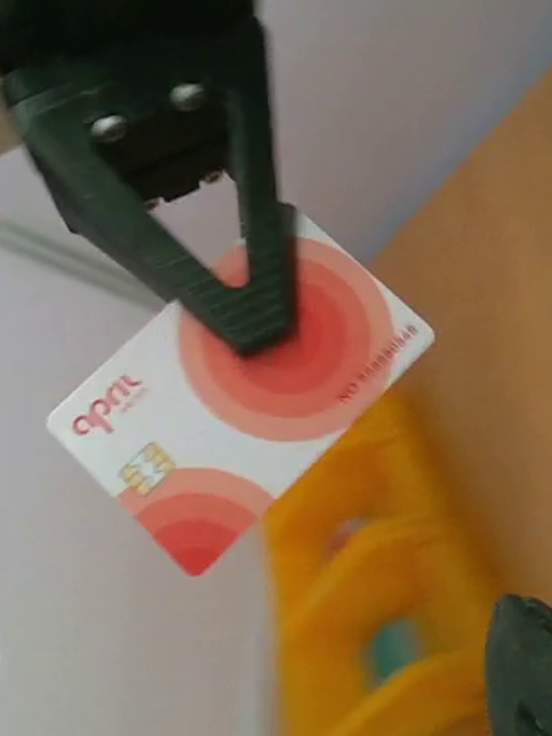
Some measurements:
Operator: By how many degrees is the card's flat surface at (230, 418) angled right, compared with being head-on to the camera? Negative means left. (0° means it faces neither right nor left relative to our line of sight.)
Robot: 2
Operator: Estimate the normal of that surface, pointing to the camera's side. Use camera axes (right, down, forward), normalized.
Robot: [0.09, -0.21, -0.97]
